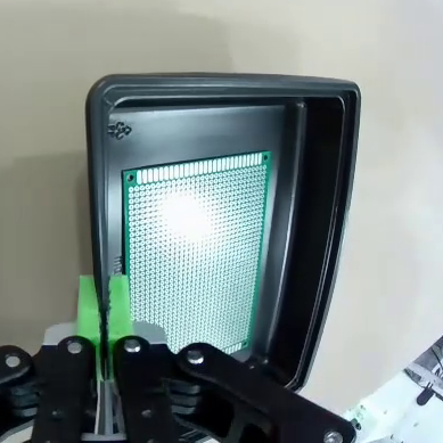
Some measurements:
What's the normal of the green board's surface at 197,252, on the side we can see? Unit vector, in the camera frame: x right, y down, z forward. x=0.55, y=0.35, z=-0.76
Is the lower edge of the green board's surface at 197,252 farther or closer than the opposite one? Farther
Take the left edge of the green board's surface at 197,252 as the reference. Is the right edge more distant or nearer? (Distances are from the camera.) More distant
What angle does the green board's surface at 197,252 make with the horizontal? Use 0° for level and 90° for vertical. 3 deg
